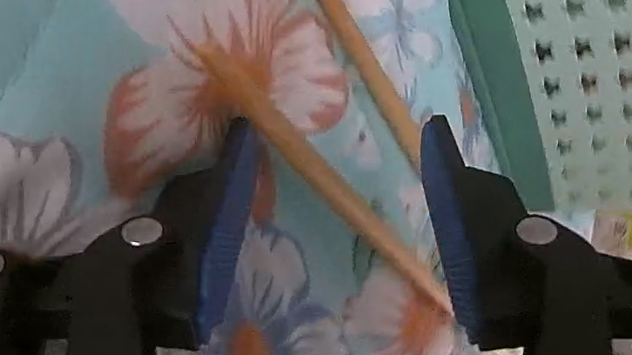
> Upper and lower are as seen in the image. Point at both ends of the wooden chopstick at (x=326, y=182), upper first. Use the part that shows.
(x=204, y=44) and (x=455, y=310)
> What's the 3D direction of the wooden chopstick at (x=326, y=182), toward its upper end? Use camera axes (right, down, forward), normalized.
[-0.54, -0.58, -0.61]
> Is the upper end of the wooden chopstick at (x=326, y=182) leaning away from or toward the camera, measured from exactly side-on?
toward the camera
